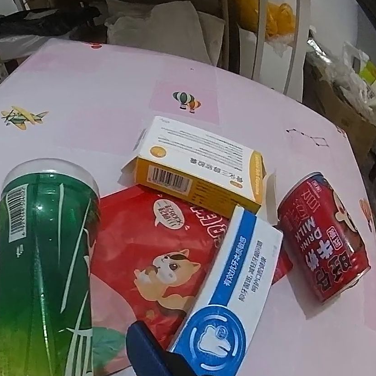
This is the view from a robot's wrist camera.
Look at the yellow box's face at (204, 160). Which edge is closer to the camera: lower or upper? lower
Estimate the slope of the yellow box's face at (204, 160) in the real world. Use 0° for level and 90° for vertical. 2°
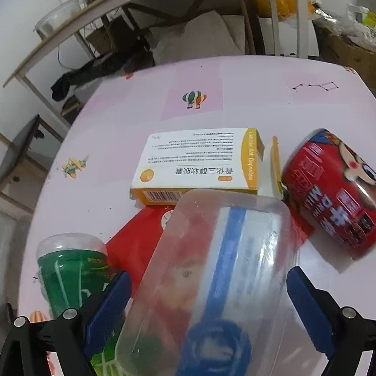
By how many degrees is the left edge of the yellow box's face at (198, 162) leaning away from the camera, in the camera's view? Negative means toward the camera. 16
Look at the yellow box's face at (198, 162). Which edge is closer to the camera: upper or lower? lower
